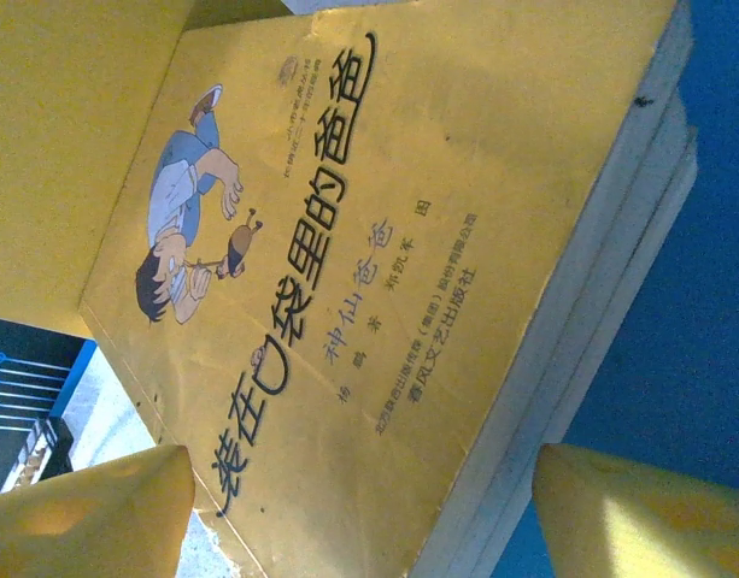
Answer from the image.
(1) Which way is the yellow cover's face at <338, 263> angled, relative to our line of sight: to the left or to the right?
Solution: To the left.
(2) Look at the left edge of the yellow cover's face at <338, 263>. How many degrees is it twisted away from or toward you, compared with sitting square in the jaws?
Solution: Away from me by 41°.
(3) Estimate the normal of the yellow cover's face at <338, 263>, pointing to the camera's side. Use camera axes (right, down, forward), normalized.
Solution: x=-0.65, y=-0.22, z=-0.73
